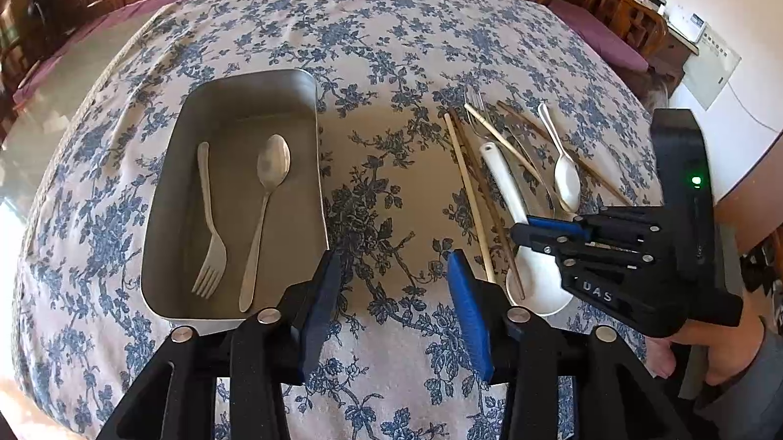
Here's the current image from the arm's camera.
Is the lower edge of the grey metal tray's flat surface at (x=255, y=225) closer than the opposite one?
yes

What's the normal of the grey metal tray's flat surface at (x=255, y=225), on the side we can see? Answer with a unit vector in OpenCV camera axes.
x=0.13, y=-0.46, z=-0.88

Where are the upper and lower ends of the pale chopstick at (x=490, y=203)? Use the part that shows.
(x=451, y=109) and (x=523, y=299)

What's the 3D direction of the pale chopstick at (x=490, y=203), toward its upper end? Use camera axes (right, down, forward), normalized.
x=-0.17, y=-0.88, z=0.45

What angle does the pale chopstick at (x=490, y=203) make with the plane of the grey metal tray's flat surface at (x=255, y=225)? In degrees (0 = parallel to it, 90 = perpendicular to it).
1°

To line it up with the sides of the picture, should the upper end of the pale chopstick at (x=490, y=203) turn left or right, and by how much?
turn it 21° right

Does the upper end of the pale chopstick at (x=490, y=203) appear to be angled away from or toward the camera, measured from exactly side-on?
away

